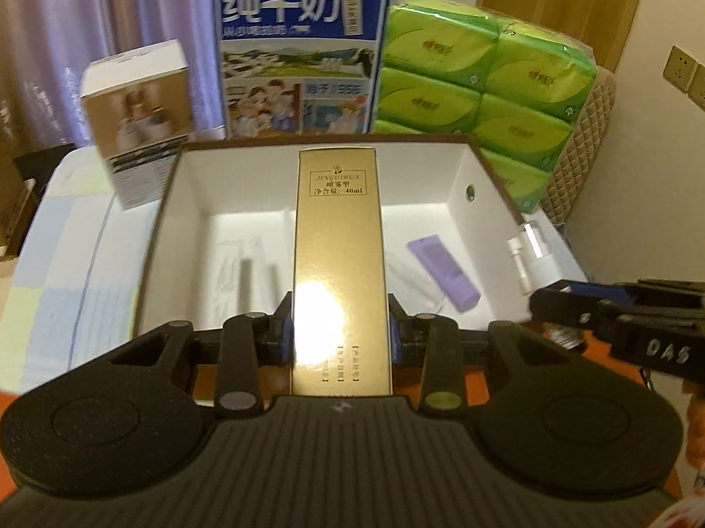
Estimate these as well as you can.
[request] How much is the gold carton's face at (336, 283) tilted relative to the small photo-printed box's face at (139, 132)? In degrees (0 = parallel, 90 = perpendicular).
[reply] 79°
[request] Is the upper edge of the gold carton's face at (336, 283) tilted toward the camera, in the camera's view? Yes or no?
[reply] no
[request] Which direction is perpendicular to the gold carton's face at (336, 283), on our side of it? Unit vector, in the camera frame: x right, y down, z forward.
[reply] (0.01, -0.35, -0.94)
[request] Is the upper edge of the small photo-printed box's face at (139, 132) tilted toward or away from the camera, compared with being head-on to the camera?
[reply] toward
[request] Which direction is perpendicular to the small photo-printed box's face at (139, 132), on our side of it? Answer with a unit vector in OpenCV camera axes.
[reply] (0.49, 0.74, -0.47)
